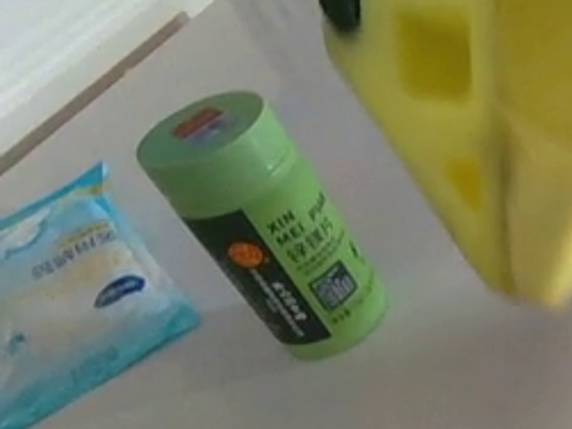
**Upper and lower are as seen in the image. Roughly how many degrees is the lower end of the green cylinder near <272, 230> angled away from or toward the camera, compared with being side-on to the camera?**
28° away

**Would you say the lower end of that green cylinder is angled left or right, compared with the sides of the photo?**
Right

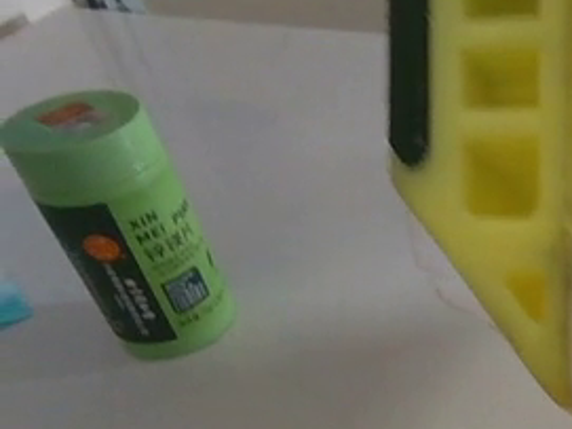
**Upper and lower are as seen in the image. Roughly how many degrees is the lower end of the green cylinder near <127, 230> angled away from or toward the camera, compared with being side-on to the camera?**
28° away

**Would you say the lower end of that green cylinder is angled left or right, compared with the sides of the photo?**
Right

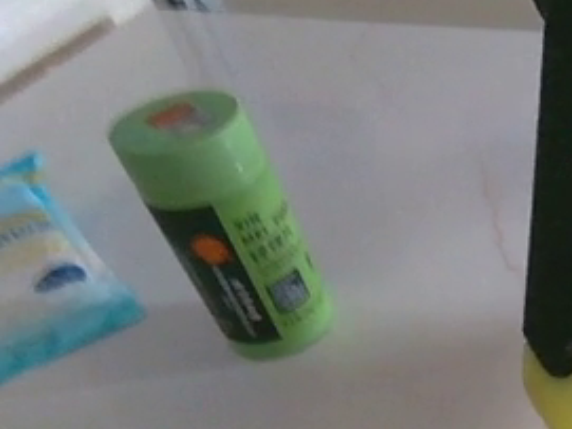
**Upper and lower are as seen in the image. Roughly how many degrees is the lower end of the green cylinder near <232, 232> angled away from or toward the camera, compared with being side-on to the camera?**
29° away

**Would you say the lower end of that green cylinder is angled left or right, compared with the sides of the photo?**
Right

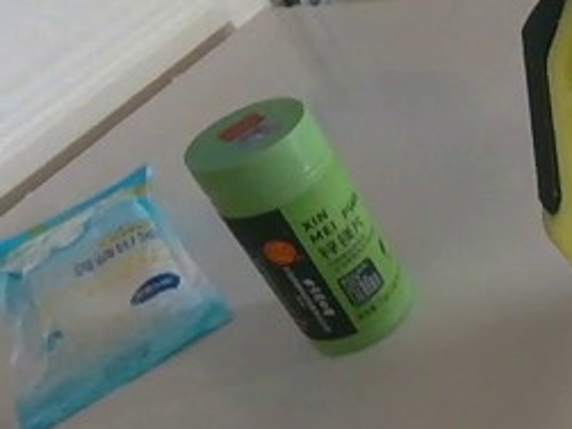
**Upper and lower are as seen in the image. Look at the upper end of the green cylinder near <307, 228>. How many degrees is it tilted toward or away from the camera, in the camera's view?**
28° toward

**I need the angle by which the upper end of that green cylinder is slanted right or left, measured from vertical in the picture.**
30° left

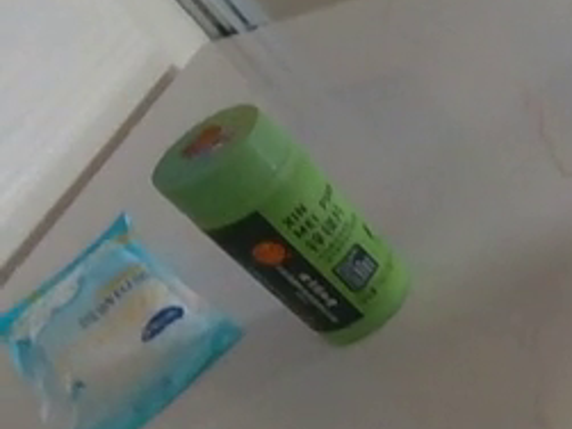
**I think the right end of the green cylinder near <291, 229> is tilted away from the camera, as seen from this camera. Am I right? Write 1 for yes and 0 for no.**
1

